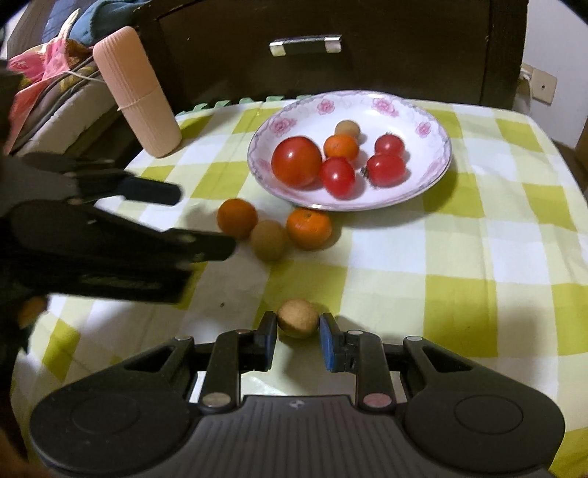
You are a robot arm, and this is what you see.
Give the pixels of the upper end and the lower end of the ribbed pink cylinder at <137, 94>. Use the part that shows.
<107, 36> and <170, 153>
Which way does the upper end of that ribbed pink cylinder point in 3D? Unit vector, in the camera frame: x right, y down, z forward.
x=-0.18, y=-0.56, z=-0.81
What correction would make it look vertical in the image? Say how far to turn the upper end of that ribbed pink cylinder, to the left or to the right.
turn it 29° right
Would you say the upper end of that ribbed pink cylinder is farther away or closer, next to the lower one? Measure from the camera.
closer
